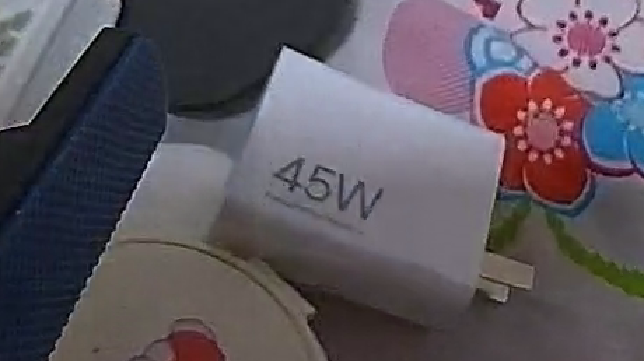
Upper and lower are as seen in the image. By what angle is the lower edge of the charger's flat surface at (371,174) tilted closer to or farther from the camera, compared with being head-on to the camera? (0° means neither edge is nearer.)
closer by 20°
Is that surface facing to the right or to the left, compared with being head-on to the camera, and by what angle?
right by 19°
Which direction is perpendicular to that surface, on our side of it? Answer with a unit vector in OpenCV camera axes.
[0.26, -0.31, -0.92]
